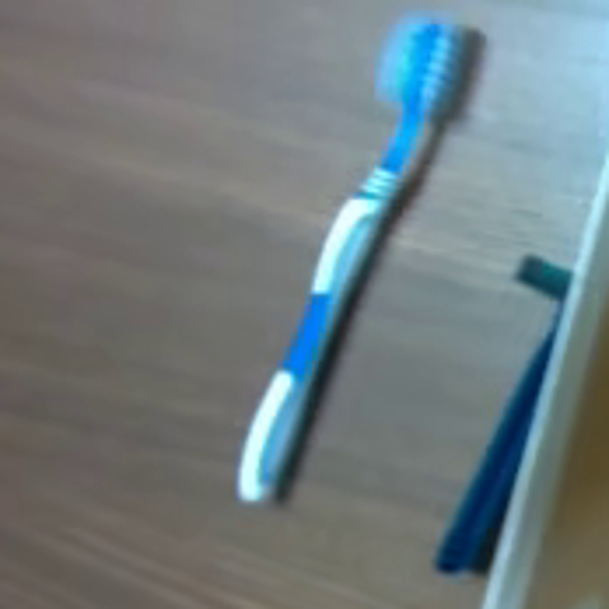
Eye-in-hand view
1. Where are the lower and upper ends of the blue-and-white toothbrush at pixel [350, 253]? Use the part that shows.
[241, 500] and [451, 24]
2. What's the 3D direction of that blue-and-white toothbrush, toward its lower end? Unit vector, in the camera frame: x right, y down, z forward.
x=-0.33, y=0.92, z=0.24
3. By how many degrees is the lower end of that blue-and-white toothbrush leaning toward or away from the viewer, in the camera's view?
12° away from the viewer.
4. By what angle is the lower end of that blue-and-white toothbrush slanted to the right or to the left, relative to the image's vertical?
24° to the left.
